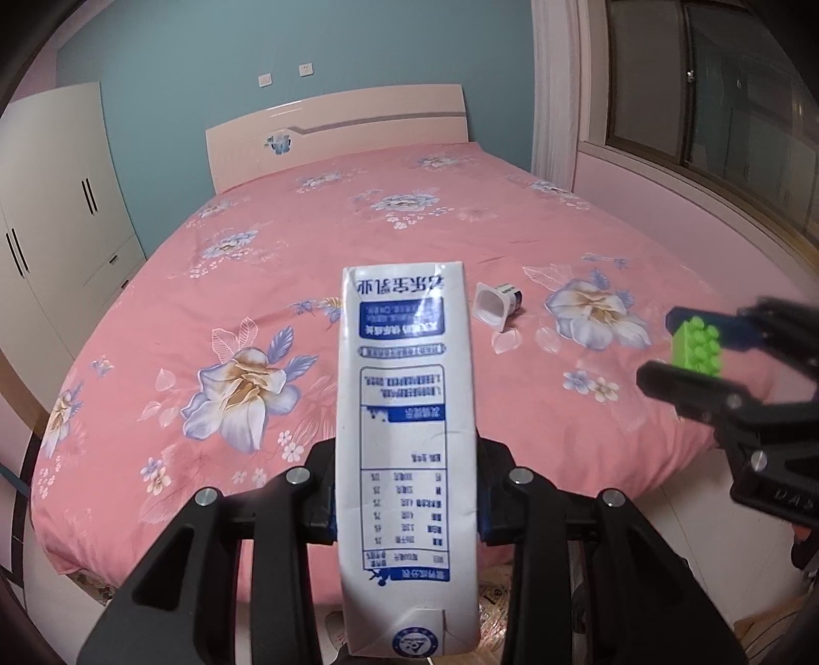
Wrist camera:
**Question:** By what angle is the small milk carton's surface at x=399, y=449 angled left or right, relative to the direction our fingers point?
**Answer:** 5° left

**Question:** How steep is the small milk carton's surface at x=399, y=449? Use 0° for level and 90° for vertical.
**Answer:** 25°

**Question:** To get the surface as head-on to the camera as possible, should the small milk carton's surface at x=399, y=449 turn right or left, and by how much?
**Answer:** turn it 6° right

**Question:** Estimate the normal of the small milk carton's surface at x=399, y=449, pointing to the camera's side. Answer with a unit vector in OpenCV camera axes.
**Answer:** (-0.07, -0.39, -0.92)

